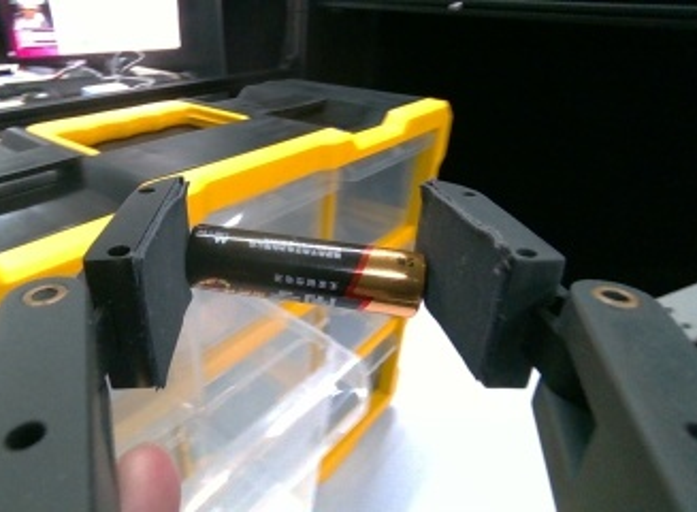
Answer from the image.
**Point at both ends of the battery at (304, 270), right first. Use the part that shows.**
(425, 286) and (187, 254)

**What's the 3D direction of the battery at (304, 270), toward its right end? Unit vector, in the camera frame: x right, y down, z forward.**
[0.99, 0.13, 0.07]

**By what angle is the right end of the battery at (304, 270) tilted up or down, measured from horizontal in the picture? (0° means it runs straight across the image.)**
Down by 8 deg

